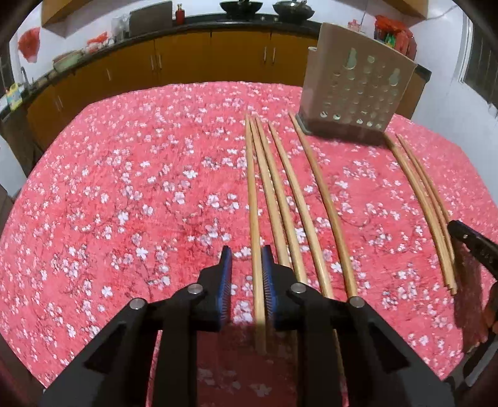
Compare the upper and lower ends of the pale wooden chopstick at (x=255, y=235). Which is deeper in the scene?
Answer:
Upper
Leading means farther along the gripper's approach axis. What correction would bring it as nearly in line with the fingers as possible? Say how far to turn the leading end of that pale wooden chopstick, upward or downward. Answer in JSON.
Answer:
{"turn": "down", "degrees": 38}
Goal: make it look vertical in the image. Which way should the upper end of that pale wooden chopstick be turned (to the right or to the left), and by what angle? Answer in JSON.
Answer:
{"turn": "right", "degrees": 3}
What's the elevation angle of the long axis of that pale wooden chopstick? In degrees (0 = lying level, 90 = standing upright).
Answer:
0°
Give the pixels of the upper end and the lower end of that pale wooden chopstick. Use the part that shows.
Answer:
(x=246, y=114) and (x=261, y=354)
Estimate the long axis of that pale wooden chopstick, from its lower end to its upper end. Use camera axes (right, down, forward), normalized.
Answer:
(-0.04, -0.81, 0.59)
